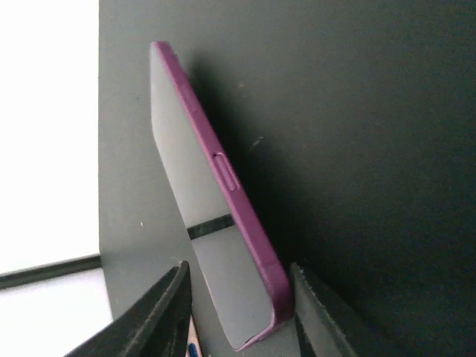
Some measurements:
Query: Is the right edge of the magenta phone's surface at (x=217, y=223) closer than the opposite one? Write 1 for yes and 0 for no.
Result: 1
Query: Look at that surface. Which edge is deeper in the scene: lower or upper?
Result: The lower edge
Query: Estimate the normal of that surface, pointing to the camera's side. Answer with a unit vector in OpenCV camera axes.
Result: (-0.88, 0.21, -0.42)
